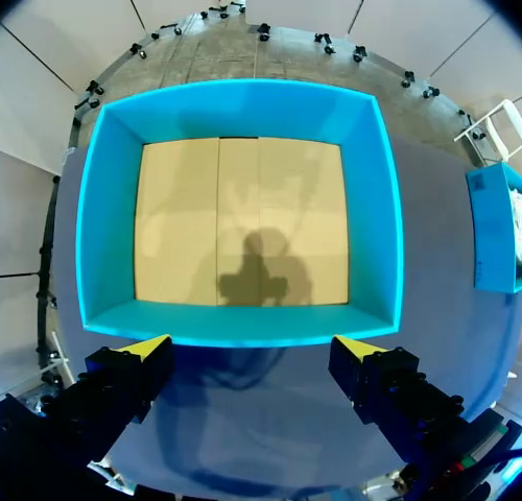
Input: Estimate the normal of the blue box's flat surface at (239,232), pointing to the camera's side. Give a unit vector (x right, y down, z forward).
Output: (0.04, -0.03, -1.00)
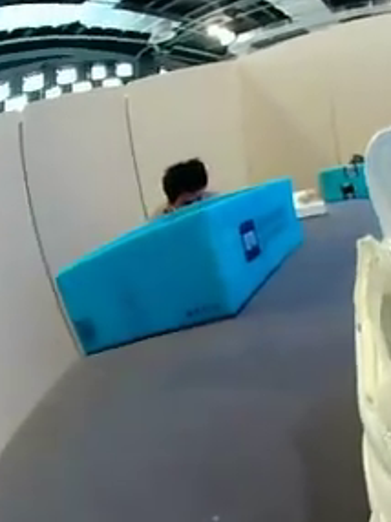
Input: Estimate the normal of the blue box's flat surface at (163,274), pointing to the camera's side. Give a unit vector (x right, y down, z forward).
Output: (-0.44, 0.32, -0.84)
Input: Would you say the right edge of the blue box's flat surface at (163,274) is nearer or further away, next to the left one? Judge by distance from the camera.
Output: Nearer.
